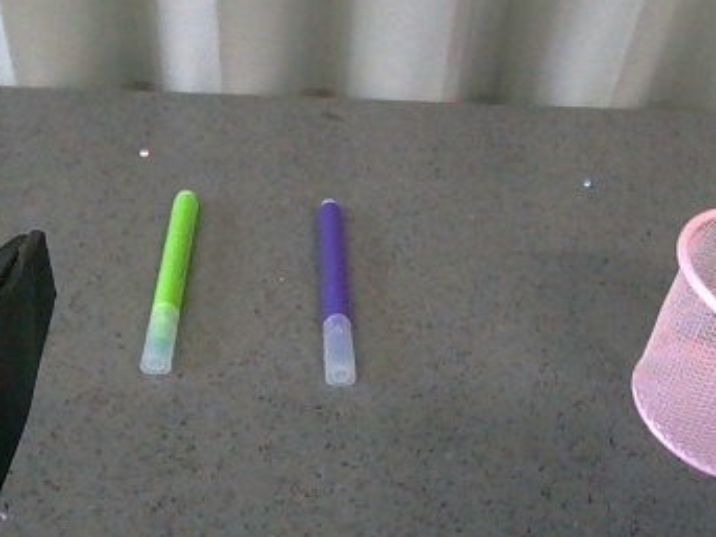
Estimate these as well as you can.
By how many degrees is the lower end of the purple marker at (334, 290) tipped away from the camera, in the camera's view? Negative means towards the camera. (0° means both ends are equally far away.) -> -45
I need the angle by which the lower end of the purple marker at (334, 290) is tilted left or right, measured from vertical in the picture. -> right by 3 degrees
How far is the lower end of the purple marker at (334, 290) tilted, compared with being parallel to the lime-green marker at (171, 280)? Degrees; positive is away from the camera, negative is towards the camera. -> -1
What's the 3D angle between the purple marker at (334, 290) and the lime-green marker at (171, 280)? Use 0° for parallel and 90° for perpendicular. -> 2 degrees
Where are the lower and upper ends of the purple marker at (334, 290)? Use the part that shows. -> (339, 385) and (329, 199)
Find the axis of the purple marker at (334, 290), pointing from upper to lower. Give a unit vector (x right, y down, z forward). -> (0.06, 0.70, -0.72)
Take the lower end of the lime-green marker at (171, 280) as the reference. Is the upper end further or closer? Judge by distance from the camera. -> further
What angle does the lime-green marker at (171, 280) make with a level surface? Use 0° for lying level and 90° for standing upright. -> 2 degrees
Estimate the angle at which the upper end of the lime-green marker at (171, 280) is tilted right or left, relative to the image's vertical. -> right by 11 degrees
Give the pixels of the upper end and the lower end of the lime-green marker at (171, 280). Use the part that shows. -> (188, 191) and (153, 374)
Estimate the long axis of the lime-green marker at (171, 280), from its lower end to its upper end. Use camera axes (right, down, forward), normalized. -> (-0.04, -0.71, 0.70)
